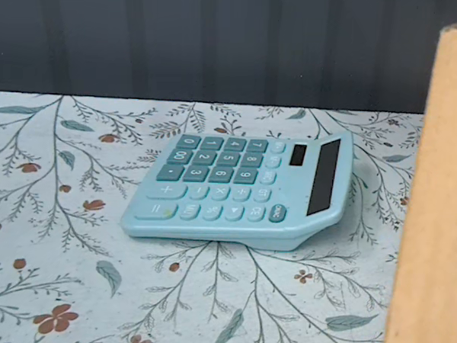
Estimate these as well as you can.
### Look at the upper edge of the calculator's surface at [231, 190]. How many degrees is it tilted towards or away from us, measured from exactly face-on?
54 degrees away

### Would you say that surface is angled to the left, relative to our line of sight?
yes

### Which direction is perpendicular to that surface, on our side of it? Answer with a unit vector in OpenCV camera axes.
(-0.11, -0.82, -0.56)

